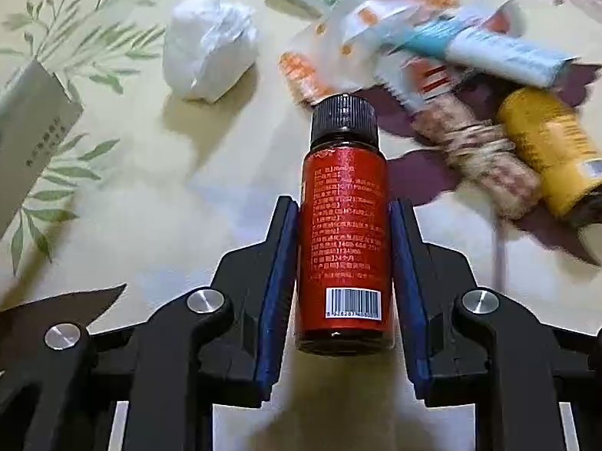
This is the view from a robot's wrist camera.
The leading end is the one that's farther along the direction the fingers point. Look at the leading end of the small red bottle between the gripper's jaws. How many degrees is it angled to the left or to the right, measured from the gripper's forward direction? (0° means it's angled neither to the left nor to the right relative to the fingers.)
1 degree right
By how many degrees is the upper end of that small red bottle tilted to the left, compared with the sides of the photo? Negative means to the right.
-2
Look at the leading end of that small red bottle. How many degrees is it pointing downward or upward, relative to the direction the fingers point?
31 degrees up
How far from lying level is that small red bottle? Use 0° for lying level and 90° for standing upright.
1 degree
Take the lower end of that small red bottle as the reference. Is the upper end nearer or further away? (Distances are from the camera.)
further away
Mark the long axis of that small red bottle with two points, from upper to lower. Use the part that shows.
(347, 93) and (340, 355)
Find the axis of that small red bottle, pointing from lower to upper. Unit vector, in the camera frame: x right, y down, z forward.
(0.08, -0.87, 0.48)
